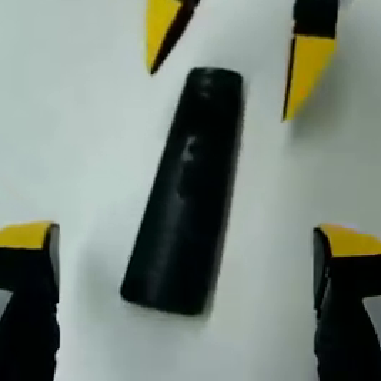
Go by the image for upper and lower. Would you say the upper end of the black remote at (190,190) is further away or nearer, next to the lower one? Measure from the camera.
further away
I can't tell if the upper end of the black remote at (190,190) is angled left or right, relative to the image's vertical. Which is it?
right
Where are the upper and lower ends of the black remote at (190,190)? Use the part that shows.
(216,67) and (162,310)
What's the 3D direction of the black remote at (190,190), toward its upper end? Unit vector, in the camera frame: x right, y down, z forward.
x=0.19, y=-0.90, z=0.39
